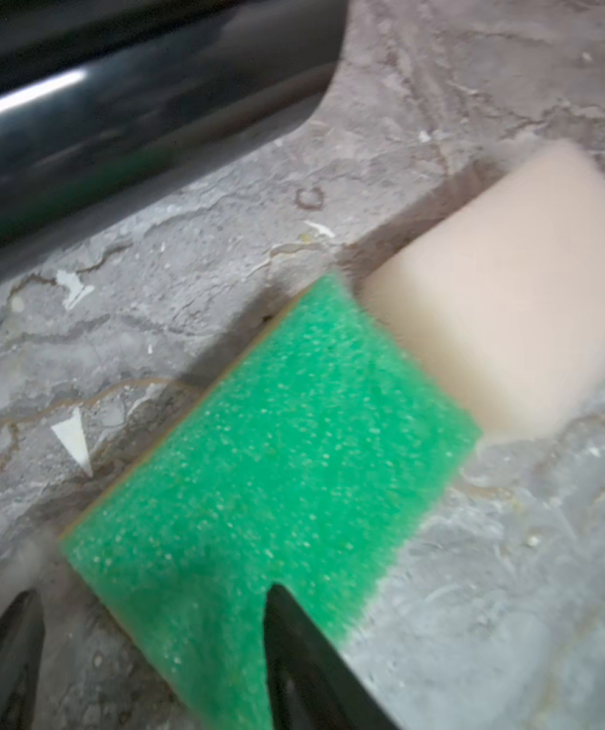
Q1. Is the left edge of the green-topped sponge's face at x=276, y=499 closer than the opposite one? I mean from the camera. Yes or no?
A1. yes

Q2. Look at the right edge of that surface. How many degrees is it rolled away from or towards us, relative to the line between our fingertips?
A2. 9° away from us

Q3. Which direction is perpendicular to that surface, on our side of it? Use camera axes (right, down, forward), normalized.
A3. (0.47, -0.30, -0.83)

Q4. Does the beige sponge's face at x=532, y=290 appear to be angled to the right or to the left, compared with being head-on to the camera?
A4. to the right

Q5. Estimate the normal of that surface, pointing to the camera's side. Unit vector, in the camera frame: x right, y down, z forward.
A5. (0.45, -0.30, -0.84)

